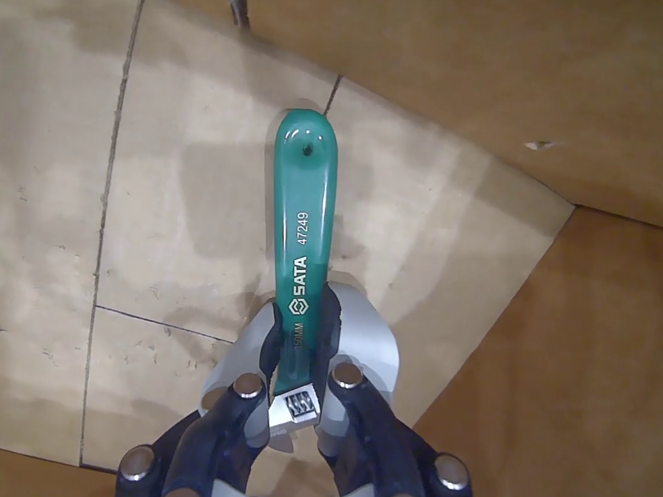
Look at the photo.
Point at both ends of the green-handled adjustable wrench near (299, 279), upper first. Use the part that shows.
(307, 109) and (292, 435)
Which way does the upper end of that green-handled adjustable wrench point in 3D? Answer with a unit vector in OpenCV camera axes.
(0.08, -0.98, -0.20)
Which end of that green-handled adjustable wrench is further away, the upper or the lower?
the lower end
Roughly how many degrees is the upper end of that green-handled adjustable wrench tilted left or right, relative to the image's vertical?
right by 3 deg
